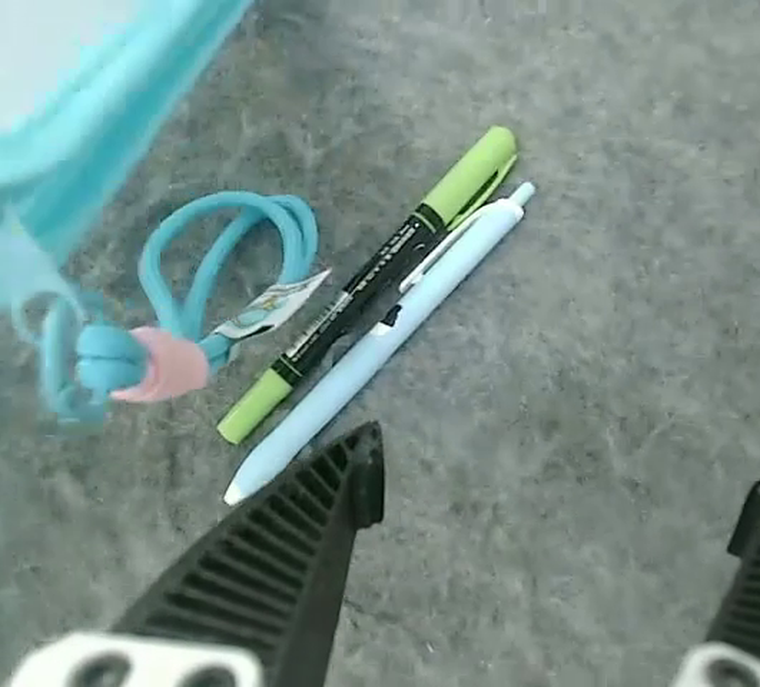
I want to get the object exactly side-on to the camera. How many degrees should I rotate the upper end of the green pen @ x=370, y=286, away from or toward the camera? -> Turn it 9 degrees toward the camera.
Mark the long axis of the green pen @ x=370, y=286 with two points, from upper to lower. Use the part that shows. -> x=515, y=136 and x=223, y=436
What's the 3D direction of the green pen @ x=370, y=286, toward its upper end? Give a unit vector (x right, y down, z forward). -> (0.69, -0.72, 0.08)
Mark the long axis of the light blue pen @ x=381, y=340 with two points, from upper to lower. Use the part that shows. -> x=528, y=182 and x=227, y=503
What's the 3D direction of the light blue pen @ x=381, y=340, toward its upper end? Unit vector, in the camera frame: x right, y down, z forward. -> (0.68, -0.73, 0.08)
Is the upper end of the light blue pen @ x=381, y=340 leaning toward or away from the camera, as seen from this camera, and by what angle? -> 5 degrees away.
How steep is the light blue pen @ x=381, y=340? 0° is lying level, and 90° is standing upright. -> 2 degrees.
